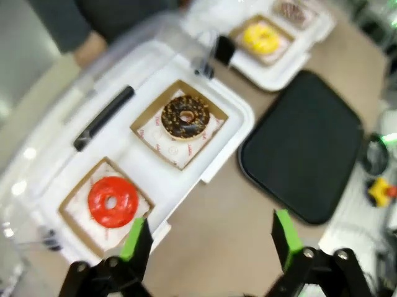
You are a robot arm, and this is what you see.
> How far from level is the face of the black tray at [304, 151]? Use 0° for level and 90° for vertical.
0 degrees
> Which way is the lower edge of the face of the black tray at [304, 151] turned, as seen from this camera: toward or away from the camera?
toward
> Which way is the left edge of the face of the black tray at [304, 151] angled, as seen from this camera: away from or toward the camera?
toward
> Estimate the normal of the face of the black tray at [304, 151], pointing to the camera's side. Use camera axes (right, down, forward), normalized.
(0.11, -0.26, -0.96)
